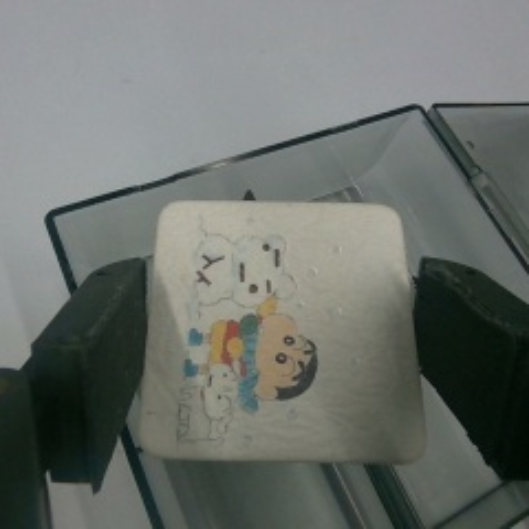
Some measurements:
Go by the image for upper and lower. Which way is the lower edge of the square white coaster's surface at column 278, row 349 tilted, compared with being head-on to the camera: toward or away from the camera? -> Toward.
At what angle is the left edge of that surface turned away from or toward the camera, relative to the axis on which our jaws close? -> 0 degrees.
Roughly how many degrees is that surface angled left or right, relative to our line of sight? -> 5 degrees right.
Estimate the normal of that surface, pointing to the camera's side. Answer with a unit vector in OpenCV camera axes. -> x=0.05, y=-0.34, z=-0.94
